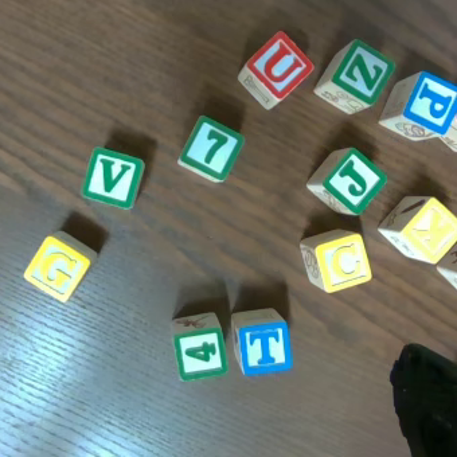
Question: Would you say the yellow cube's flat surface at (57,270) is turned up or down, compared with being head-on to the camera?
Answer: down

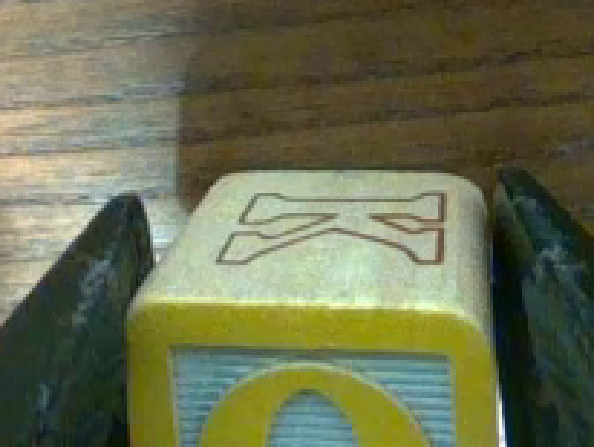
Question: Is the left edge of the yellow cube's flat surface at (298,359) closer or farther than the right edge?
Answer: farther

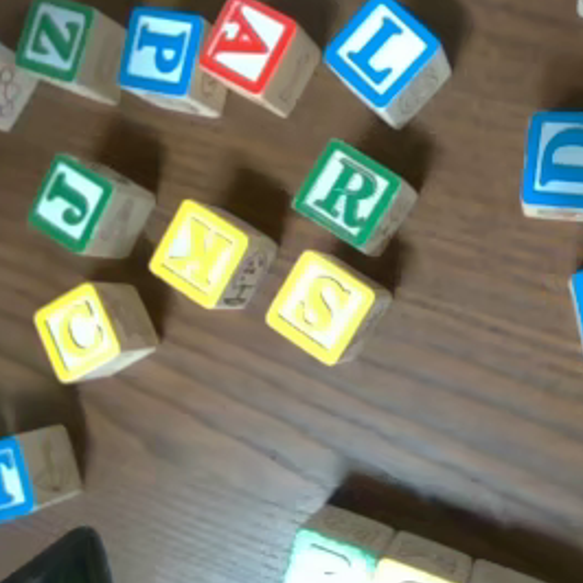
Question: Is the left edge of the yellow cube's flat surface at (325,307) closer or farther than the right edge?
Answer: farther

